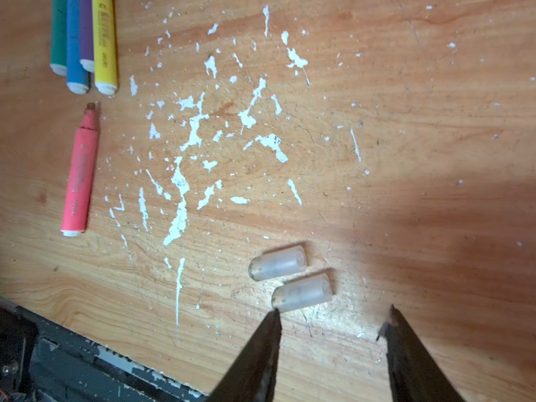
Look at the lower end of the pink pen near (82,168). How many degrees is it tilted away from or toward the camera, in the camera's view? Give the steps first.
Ends: lower (72,236); upper (91,102)
Axis, upper to lower (right, down, forward): (-0.10, 0.99, 0.04)
Result: 0 degrees
